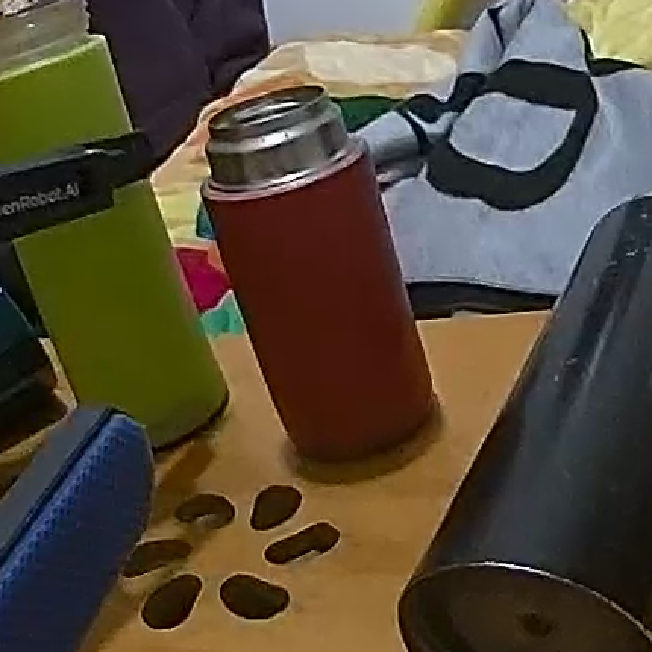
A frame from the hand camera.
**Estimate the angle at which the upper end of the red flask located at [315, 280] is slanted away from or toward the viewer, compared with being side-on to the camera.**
24° toward.

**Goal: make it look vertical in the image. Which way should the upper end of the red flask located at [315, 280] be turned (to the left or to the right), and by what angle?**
Turn it 17° right.

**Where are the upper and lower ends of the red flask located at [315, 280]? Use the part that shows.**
[264, 94] and [373, 465]

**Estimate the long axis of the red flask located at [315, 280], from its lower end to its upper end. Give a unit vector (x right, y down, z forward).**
[-0.26, -0.86, -0.43]

